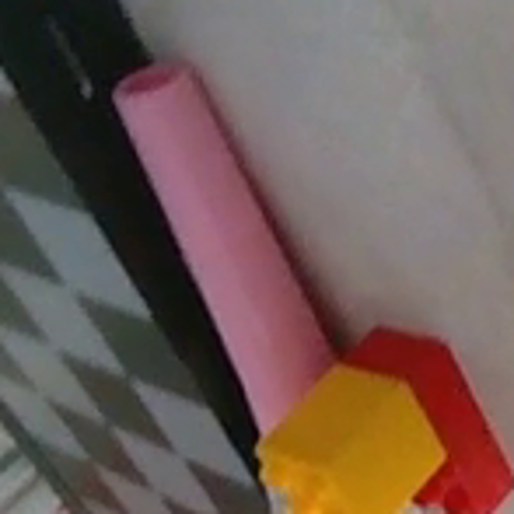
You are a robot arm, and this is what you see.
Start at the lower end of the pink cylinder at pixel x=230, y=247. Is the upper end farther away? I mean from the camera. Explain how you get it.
Ends: upper x=148, y=68; lower x=307, y=414
Axis, lower to upper (right, down, forward): [-0.35, -0.85, -0.39]
Result: No
